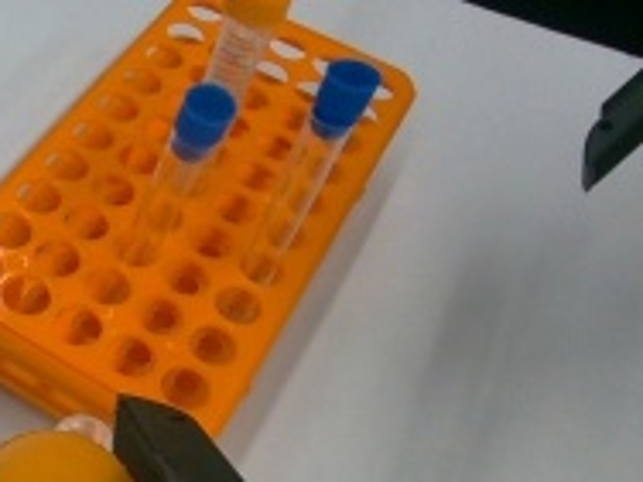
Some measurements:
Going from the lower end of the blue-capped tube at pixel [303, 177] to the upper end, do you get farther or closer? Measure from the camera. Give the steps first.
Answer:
Ends: upper [362, 62]; lower [251, 279]
Axis, lower to upper (right, down, forward): x=0.36, y=-0.67, z=-0.65
Result: closer
